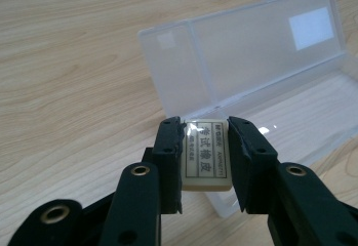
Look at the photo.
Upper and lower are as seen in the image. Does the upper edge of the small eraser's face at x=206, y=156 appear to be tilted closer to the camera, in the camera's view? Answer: no
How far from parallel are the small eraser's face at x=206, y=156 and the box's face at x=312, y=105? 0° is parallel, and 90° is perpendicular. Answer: 3°
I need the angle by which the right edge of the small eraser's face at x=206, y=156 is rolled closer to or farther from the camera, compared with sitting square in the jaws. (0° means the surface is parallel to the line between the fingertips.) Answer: 0°
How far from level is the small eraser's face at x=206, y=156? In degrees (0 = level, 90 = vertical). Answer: 3°
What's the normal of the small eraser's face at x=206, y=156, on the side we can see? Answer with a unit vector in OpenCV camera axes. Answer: [-0.02, -0.59, -0.81]
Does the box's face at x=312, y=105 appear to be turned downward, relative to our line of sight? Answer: no
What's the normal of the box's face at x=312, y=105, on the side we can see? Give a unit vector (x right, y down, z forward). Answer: [0.03, -0.60, -0.80]
